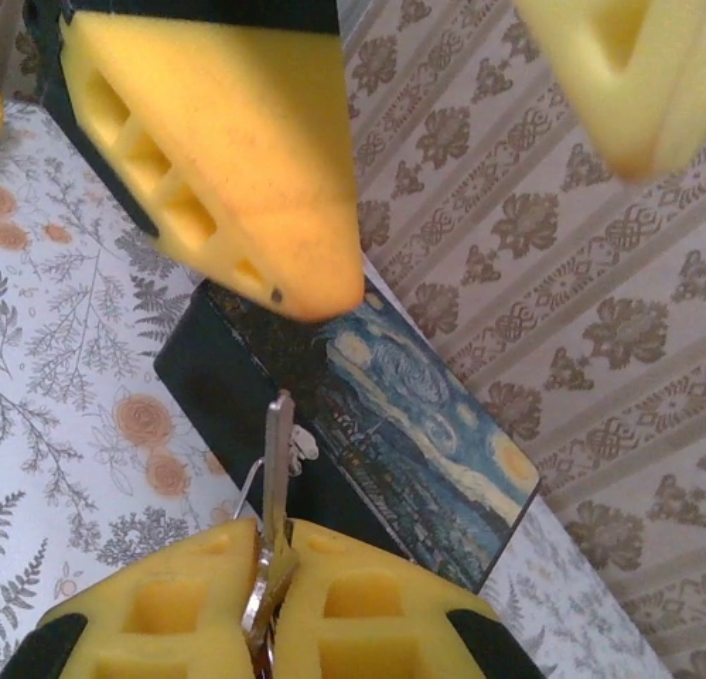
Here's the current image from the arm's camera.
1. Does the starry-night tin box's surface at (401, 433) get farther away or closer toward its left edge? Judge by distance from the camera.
Closer.
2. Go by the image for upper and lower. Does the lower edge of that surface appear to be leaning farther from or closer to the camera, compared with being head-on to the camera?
Closer.
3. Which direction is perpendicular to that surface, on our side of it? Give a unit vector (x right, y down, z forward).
x=0.58, y=-0.62, z=-0.53
